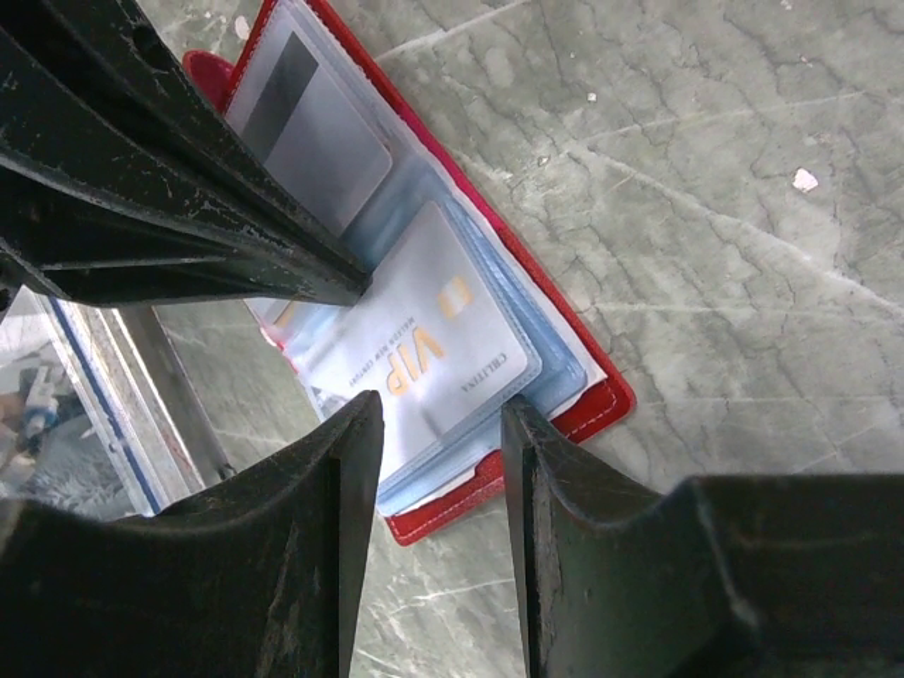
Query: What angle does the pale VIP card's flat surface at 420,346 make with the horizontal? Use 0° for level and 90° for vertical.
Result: 8°
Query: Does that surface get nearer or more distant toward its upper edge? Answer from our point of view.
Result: Nearer
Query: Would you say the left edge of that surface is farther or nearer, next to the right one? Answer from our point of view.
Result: Farther
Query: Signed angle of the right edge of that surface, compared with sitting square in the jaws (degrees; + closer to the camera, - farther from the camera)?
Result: 37
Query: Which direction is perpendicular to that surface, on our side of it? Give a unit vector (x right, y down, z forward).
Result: (-0.62, 0.15, -0.77)
